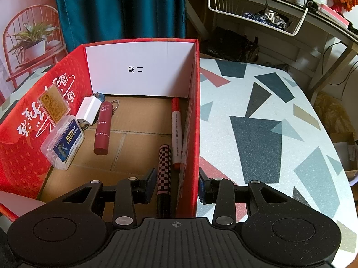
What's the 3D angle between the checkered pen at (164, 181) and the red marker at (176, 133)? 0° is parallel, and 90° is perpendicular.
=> 3°
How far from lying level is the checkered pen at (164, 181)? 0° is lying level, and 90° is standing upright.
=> 4°
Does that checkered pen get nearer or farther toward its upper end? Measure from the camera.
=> farther
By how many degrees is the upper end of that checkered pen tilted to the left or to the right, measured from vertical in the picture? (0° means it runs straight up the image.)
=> 1° right
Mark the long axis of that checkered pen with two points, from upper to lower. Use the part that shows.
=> (165, 144) and (163, 217)
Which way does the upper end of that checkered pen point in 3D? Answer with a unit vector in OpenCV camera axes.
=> x=-0.03, y=-0.70, z=0.71
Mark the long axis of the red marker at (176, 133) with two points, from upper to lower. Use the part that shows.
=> (175, 97) and (177, 169)
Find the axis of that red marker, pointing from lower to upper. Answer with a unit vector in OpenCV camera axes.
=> x=-0.03, y=-0.74, z=0.67
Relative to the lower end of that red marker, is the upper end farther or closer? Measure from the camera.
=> farther
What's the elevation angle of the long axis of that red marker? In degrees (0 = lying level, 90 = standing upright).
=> 1°
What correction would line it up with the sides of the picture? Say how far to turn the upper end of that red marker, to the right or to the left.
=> turn it 2° right
